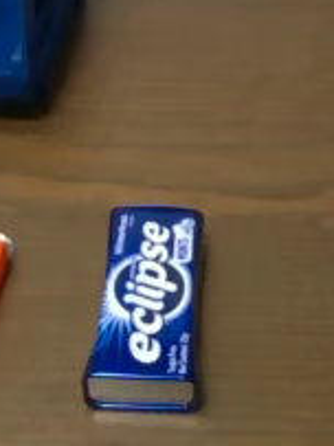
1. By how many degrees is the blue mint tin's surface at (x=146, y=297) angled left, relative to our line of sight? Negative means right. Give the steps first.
Normal (right, down, forward): [-0.01, -0.66, -0.75]
Result: 2
